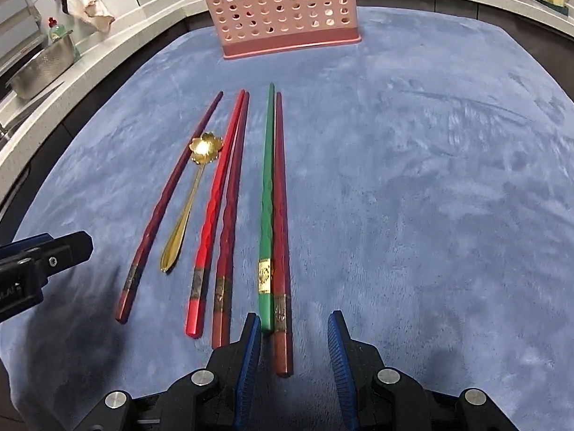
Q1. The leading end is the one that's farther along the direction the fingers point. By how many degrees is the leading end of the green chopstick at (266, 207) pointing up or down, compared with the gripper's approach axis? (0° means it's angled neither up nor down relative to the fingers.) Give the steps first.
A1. Ends: upper (272, 83); lower (264, 331)
Axis, lower to upper (right, down, forward): x=-0.02, y=-0.78, z=0.62
Fingers: x=0.02, y=-0.14, z=0.99
Result: up by 44°

